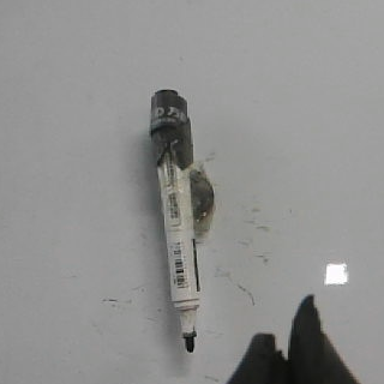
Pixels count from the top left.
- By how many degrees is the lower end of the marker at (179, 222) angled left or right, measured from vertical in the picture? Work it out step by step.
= Ends: lower (190, 352); upper (168, 90)
Result: right by 5°
